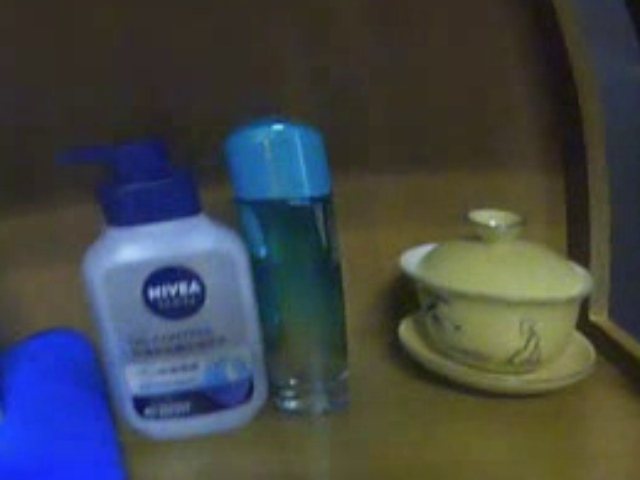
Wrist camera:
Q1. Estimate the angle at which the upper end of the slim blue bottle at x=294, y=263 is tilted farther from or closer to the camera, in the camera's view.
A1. 19° closer

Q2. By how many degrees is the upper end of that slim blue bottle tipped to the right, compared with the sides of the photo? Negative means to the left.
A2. -9

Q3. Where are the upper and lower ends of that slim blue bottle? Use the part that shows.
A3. x=265, y=117 and x=312, y=412

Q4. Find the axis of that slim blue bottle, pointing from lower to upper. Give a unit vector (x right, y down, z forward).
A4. (-0.07, -0.96, -0.28)

